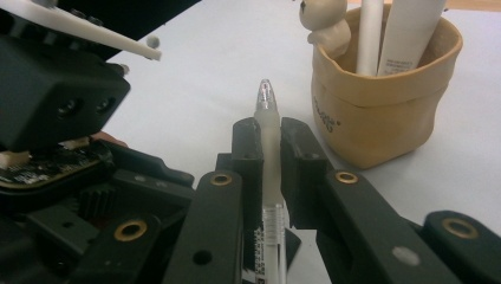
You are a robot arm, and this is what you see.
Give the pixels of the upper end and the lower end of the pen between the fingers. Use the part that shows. (266, 79) and (276, 283)
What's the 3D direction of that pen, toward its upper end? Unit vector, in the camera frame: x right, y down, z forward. (-0.02, -0.92, 0.40)
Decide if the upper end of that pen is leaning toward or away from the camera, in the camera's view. away from the camera
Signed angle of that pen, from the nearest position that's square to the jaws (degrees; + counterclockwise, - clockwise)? 1
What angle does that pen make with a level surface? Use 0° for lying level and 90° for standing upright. 18°
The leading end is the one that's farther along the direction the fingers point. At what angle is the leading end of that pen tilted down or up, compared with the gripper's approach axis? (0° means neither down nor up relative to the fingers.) 49° up
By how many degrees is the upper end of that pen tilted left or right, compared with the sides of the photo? 3° left
